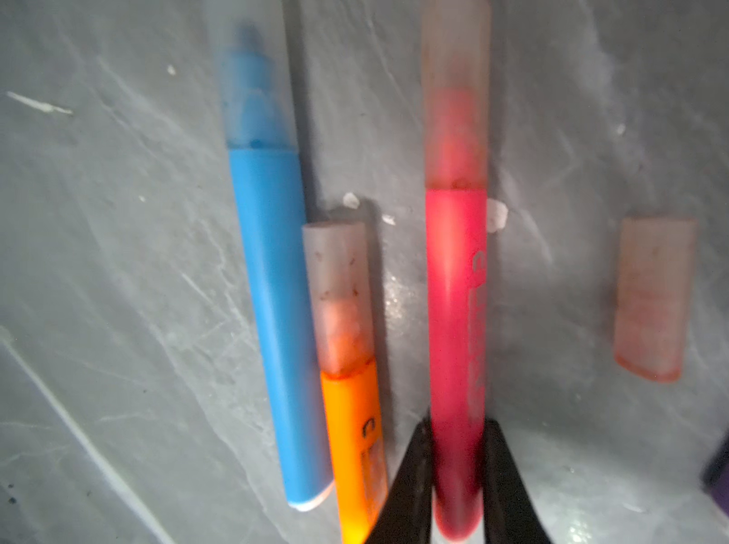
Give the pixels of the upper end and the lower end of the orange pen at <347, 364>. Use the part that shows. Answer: <331, 221> and <367, 541>
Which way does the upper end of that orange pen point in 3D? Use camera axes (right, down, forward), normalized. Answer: (-0.09, -0.97, -0.24)
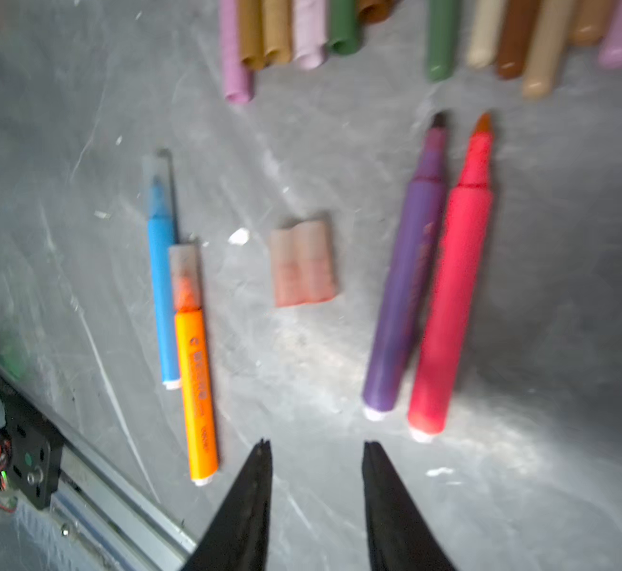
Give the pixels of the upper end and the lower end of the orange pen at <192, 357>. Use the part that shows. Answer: <181, 244> and <205, 484>
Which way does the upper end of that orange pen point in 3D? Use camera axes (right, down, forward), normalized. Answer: (-0.10, -0.99, -0.05)
